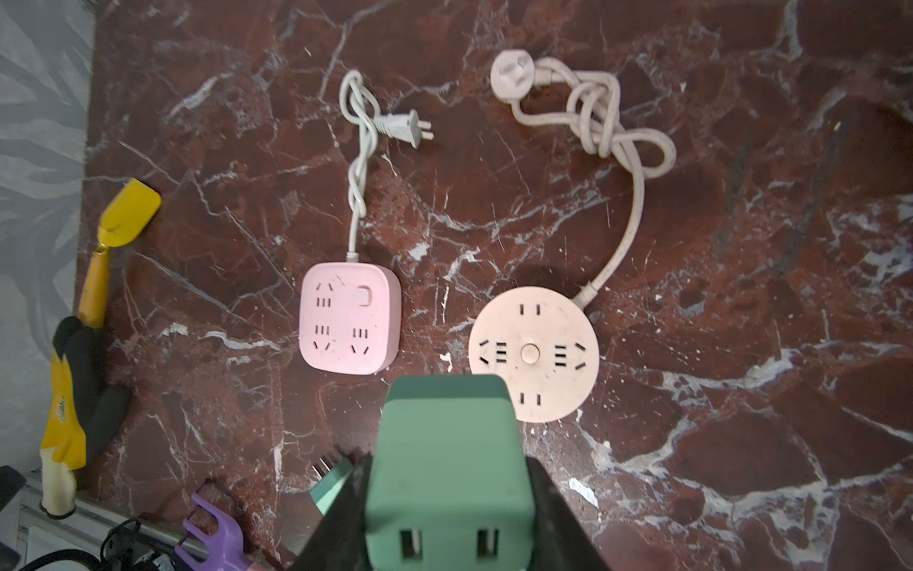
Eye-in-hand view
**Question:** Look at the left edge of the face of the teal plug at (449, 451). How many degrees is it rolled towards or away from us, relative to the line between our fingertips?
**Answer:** 2 degrees away from us

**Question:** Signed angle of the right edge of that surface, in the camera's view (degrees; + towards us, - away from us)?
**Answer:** 1

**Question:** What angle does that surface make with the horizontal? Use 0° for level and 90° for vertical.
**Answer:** 62 degrees

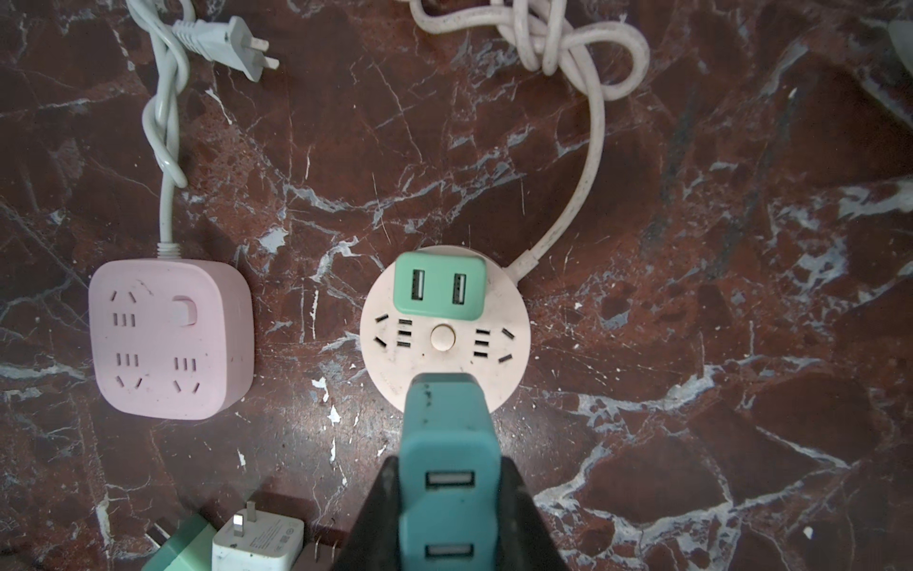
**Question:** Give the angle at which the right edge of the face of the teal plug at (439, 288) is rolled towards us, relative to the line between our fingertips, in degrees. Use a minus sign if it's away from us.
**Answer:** 7

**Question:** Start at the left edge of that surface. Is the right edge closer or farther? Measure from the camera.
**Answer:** closer

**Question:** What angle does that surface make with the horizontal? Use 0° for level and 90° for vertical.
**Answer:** 2 degrees

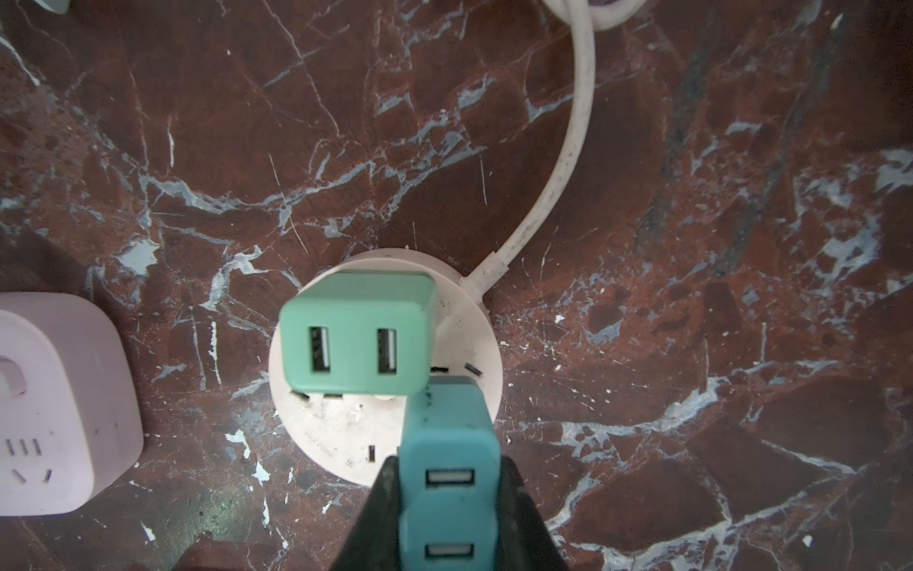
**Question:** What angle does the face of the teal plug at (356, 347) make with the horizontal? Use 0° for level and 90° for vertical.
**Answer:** 0 degrees

